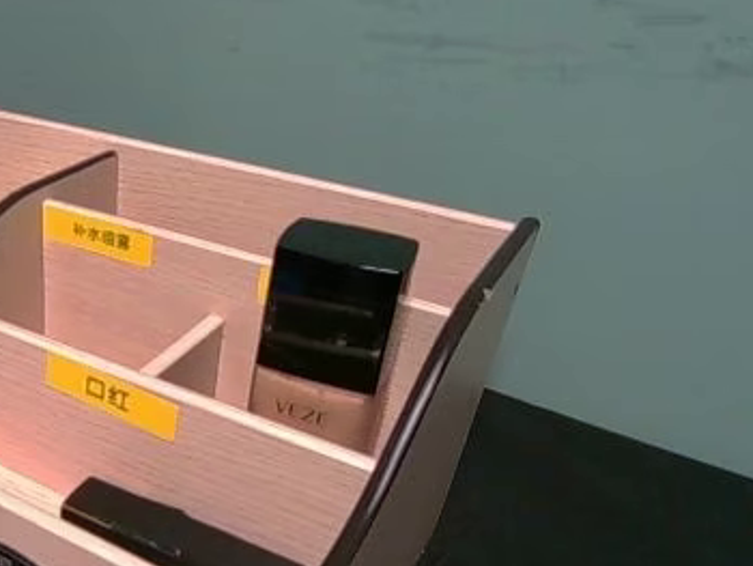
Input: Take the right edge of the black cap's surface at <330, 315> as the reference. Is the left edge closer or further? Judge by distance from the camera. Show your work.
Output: Normal (right, down, forward): [-0.15, 0.39, -0.91]
Result: further
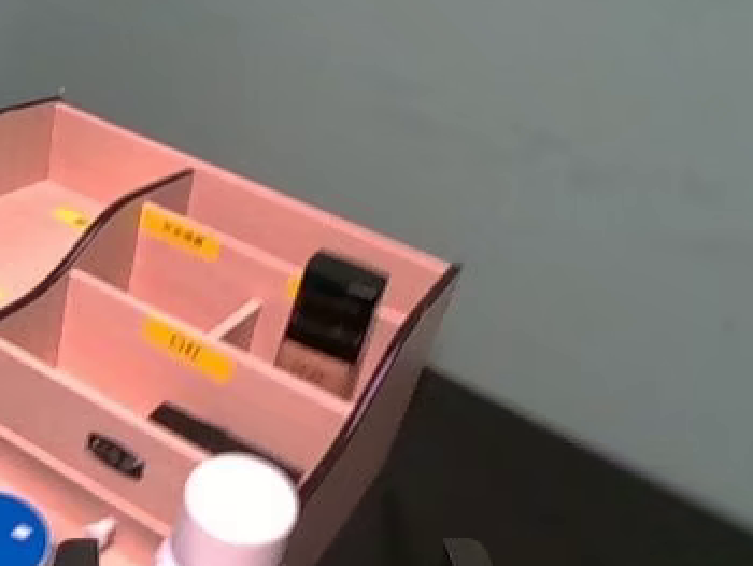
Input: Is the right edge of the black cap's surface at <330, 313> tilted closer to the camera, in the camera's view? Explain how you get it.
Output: Normal (right, down, forward): [-0.19, 0.40, -0.90]
Result: yes
